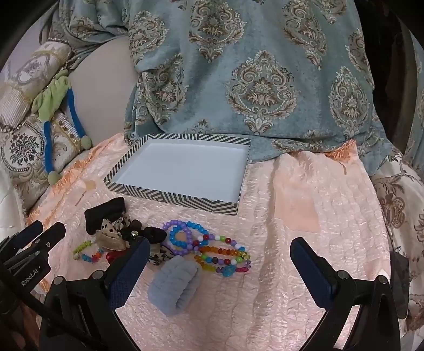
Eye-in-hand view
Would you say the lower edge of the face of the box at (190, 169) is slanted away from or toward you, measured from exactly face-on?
toward
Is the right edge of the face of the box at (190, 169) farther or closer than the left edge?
closer
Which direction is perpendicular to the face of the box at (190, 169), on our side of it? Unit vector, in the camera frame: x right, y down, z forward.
[-0.08, -0.74, -0.66]
